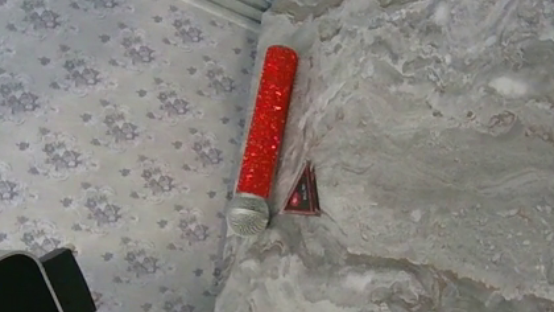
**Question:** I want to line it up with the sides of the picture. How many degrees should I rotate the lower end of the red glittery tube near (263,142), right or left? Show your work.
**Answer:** Ends: lower (246,234); upper (282,46)
Result: Turn it 11° right

